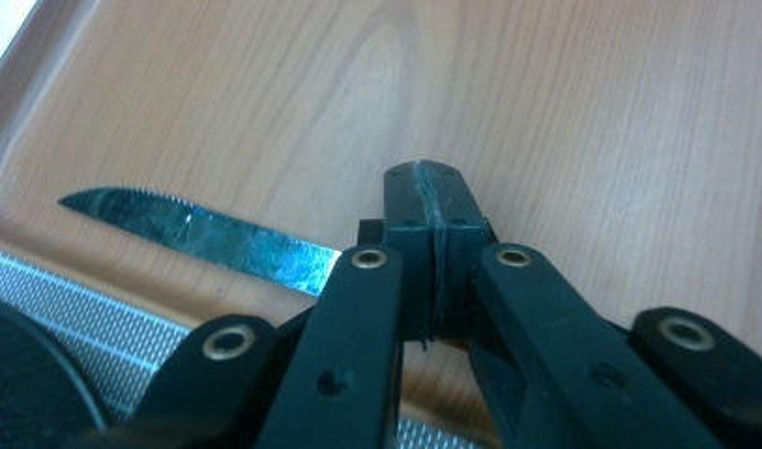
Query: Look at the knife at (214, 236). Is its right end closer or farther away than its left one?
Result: closer
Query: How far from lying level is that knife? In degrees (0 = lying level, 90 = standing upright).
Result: 0 degrees
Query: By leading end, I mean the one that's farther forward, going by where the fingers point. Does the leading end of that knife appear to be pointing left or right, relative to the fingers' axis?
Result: left
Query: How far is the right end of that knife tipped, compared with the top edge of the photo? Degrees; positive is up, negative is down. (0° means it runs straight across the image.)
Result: -18
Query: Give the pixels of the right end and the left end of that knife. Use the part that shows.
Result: (332, 275) and (65, 187)
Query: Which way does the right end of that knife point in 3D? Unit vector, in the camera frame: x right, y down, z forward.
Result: (0.91, 0.25, -0.32)
